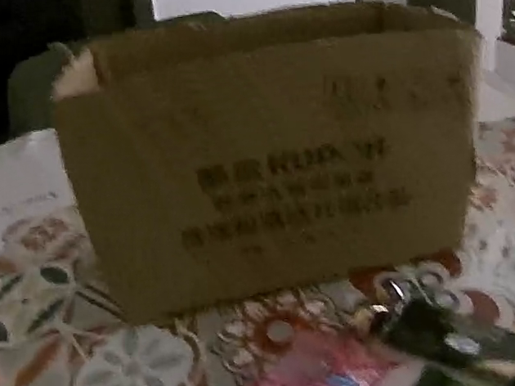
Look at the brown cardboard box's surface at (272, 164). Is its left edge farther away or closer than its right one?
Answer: closer
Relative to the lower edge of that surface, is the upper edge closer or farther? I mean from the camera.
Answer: closer
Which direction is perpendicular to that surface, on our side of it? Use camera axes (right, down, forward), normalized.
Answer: x=0.15, y=0.47, z=-0.87
